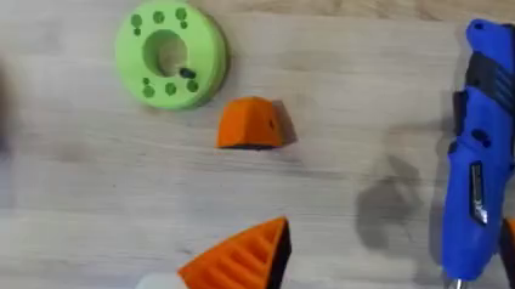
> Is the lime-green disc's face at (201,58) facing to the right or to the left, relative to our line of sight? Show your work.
Normal (right, down, forward): [-0.36, -0.02, -0.93]
Result: left
